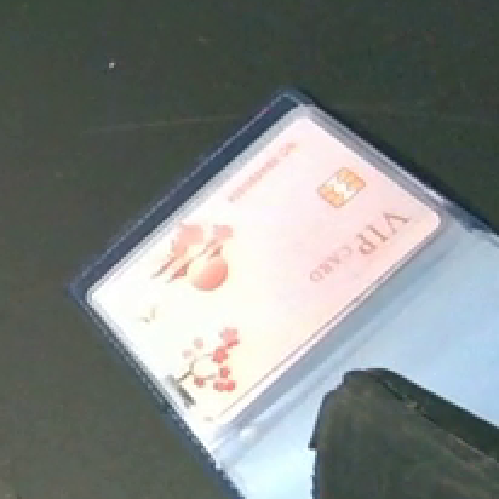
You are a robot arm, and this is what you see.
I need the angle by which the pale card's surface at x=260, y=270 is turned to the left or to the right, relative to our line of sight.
Left by 18°.

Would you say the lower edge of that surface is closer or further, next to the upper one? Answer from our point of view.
Closer.

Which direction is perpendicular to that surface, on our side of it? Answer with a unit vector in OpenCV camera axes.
(-0.29, -0.38, -0.88)

